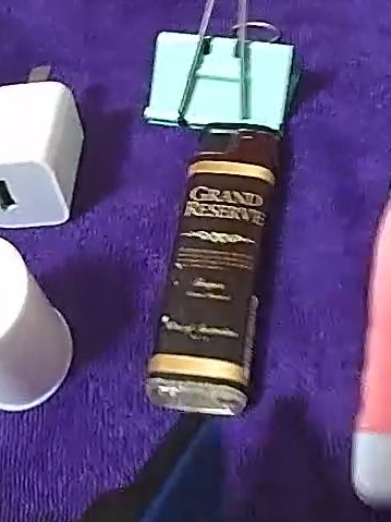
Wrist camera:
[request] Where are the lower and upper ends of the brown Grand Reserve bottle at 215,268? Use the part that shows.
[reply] 196,413 and 241,124
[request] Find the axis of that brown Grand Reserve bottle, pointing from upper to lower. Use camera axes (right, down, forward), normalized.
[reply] [-0.16, 0.84, -0.51]
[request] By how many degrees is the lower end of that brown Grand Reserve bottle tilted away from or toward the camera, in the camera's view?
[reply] 32 degrees toward.
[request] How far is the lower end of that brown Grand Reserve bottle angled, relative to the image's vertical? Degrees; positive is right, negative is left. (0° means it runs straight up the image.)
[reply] -9
